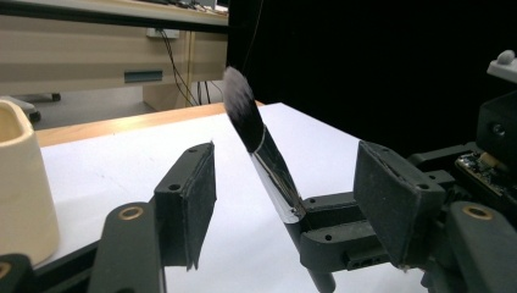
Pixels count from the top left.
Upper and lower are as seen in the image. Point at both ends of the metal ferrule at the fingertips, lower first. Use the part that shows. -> <297, 222> and <256, 130>
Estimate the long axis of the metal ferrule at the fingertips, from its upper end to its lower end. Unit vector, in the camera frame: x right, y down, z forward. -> x=0.34, y=0.72, z=0.60
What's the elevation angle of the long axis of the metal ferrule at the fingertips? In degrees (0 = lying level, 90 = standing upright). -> 59°
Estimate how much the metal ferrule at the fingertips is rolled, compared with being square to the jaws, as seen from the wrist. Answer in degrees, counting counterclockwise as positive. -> 21
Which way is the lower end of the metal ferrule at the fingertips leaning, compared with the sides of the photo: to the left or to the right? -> to the right
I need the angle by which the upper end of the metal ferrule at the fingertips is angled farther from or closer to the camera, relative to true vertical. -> 19° closer to the camera
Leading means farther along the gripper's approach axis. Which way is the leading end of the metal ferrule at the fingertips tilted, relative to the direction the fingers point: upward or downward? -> downward
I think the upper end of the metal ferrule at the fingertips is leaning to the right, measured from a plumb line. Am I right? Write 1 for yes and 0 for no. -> 0
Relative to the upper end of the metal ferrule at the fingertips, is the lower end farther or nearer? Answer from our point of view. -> farther
